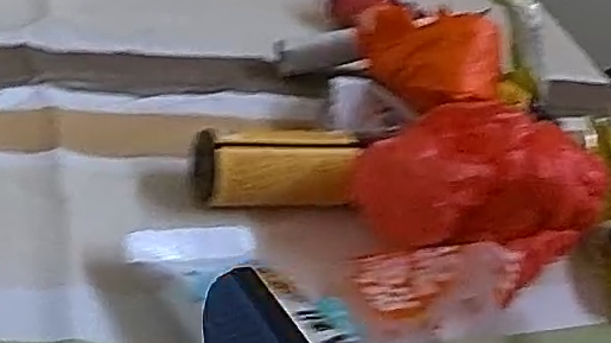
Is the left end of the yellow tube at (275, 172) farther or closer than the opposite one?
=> closer
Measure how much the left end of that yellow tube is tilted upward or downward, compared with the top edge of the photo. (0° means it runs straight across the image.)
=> down by 3 degrees
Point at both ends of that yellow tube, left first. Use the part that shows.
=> (188, 177) and (362, 166)
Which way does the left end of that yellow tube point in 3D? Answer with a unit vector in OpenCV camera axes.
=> (-0.91, 0.04, -0.41)
